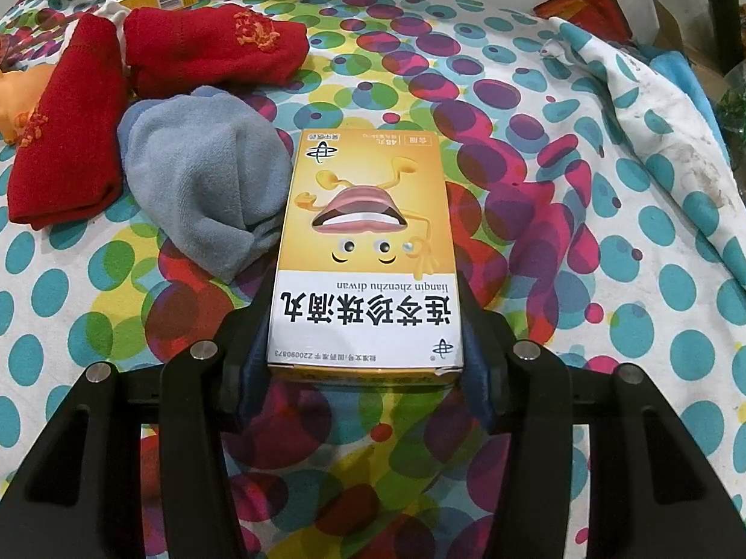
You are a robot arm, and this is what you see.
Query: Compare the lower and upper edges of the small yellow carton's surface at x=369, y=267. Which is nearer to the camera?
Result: the lower edge
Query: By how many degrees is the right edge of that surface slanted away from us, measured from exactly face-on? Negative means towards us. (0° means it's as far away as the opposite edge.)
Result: 1
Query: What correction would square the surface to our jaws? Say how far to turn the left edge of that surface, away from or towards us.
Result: 0 deg
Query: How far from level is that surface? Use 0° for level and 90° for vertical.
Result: 2 deg
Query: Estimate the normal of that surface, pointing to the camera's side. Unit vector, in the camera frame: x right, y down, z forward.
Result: (0.02, -0.39, -0.92)
